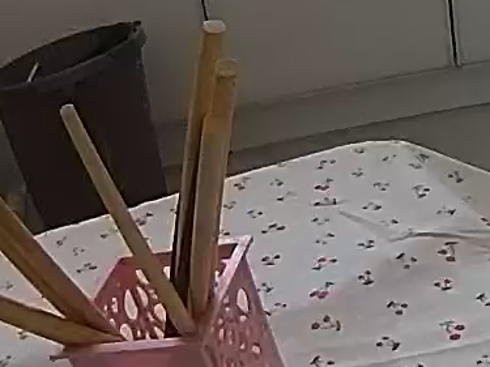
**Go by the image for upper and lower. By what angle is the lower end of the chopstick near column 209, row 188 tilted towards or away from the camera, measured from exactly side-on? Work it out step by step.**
Ends: lower column 198, row 317; upper column 226, row 59
Axis, upper to lower (right, down, forward): (-0.11, 0.73, 0.68)
Result: away from the camera by 45 degrees

